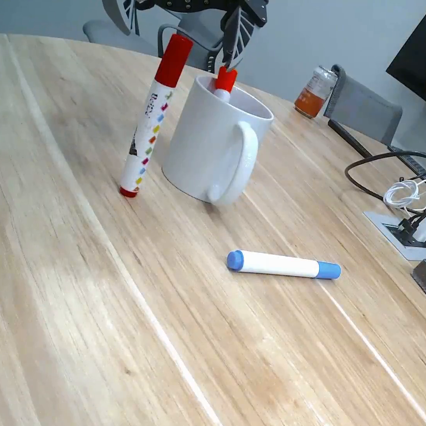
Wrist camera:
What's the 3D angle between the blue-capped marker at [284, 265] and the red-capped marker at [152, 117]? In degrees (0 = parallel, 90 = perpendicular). 88 degrees
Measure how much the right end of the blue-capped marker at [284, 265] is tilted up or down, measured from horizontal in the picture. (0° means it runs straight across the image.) down by 7 degrees
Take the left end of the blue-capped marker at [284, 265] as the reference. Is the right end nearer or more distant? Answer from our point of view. more distant
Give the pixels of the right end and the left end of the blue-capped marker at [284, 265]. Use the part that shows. [341, 272] and [226, 259]
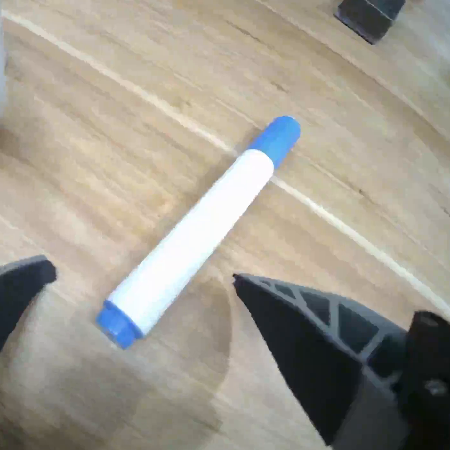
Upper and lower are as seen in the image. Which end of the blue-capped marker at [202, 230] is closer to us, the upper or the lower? lower
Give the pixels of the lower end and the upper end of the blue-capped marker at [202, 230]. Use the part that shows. [110, 337] and [293, 118]
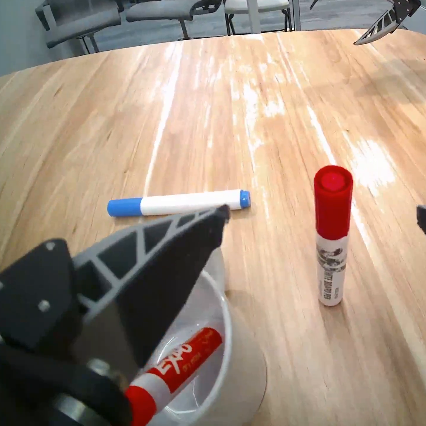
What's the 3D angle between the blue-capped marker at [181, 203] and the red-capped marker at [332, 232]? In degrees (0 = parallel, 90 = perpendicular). 89 degrees
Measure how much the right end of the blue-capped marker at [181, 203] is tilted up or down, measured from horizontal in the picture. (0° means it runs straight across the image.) up by 6 degrees
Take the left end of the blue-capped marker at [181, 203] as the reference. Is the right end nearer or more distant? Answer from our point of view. nearer
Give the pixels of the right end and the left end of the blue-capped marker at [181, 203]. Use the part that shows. [250, 195] and [107, 210]
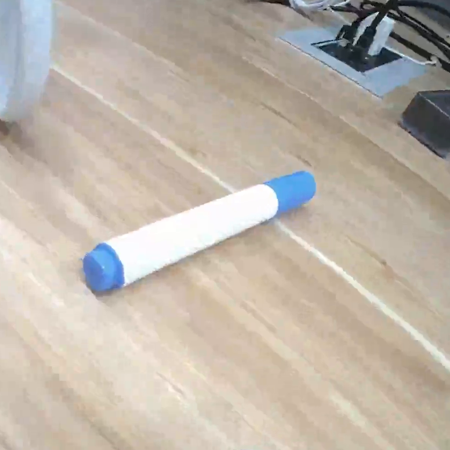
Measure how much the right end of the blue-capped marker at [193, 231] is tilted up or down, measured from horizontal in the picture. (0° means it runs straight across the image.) up by 23 degrees
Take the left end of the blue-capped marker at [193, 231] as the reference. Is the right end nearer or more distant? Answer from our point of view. more distant
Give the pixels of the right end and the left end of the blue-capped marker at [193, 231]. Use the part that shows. [314, 181] and [84, 277]
